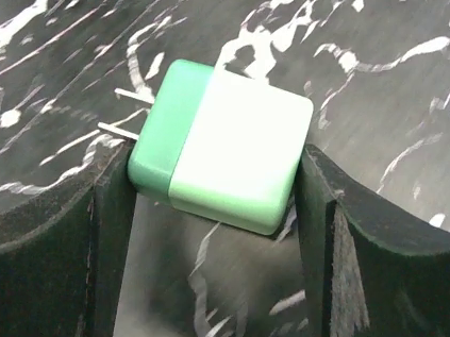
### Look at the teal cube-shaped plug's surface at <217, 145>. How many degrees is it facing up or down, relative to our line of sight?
up by 16°

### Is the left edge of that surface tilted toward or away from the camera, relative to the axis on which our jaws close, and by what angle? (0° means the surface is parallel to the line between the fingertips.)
toward by 1°

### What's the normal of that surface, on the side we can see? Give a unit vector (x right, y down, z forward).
(0.00, -0.23, -0.97)

